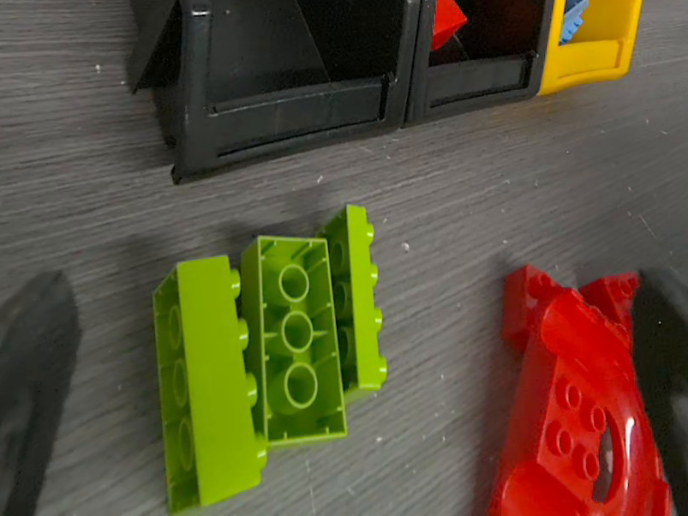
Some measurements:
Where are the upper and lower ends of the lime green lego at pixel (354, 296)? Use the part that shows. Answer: (344, 206) and (366, 398)
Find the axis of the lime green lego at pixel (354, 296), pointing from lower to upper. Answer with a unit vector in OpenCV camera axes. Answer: [-0.11, -0.93, 0.34]
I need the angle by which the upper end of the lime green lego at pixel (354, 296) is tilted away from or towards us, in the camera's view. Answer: away by 17 deg
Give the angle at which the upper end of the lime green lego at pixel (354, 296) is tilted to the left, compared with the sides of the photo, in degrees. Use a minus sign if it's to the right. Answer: 6
